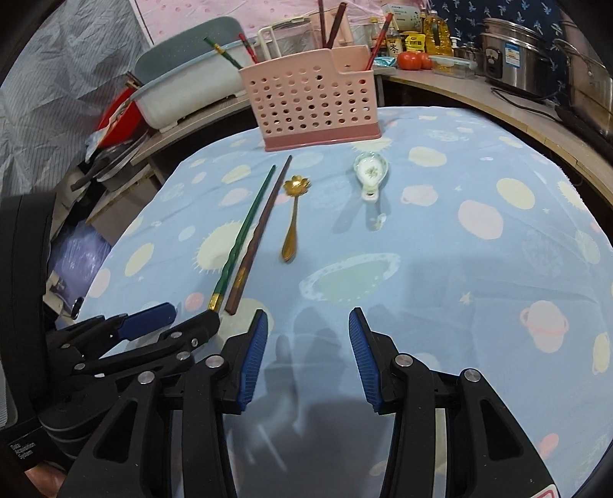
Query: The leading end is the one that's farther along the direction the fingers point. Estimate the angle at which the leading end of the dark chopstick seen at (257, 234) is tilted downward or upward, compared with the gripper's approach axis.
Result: 36 degrees up
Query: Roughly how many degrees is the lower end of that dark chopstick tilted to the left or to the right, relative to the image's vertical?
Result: 21 degrees left
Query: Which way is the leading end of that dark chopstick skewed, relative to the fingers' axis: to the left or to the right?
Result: right
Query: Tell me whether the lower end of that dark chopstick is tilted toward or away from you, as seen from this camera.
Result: toward
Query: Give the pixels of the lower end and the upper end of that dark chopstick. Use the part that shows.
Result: (229, 314) and (291, 155)
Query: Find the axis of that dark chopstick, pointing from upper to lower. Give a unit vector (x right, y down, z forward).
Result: (-0.14, 0.74, -0.66)
